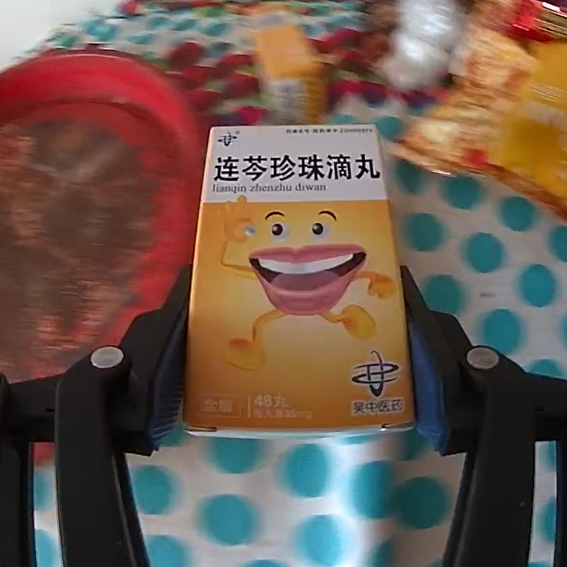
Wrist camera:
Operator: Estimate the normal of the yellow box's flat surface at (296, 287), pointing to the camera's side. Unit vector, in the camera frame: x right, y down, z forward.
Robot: [-0.05, -0.34, -0.94]
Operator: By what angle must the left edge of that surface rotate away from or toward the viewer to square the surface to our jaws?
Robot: Turn it toward the viewer by 2°
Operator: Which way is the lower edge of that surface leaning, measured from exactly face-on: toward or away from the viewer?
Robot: Toward the viewer
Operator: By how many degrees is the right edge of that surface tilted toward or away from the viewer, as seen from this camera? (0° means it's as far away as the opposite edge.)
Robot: Toward the viewer by 1°
